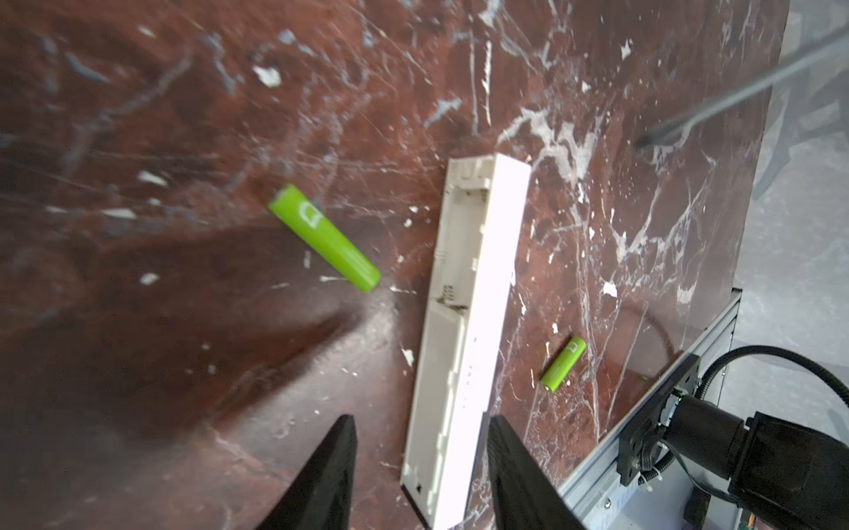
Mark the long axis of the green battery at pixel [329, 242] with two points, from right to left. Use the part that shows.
[374, 286] and [279, 193]
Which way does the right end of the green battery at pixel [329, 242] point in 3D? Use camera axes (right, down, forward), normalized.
x=0.56, y=0.63, z=0.54
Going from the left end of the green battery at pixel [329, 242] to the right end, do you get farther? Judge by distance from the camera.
Yes.
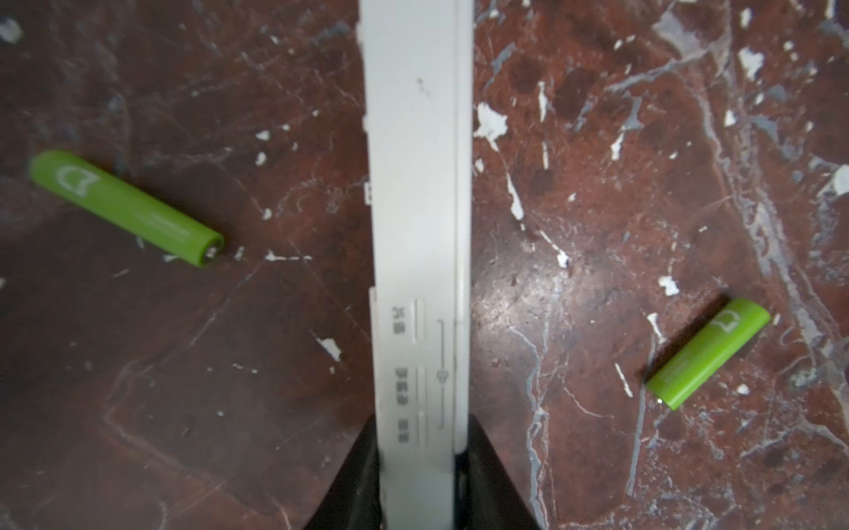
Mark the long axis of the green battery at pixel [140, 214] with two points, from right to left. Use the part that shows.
[215, 257] and [37, 155]
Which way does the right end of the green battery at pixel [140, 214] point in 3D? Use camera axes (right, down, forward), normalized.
x=0.85, y=0.51, z=0.16
